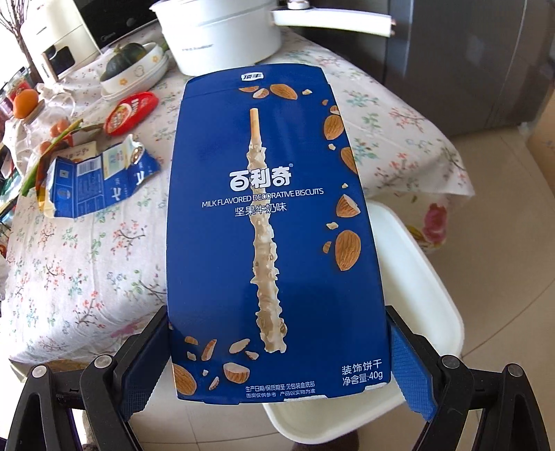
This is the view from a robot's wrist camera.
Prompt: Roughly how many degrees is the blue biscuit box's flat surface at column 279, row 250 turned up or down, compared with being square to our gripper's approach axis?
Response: up by 31°

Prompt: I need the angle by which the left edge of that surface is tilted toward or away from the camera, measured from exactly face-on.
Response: away by 1°

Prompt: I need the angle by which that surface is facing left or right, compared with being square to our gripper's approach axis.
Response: left by 2°

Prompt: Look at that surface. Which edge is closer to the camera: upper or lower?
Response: lower

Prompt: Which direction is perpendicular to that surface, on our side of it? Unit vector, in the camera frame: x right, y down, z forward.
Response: (-0.02, -0.31, -0.95)

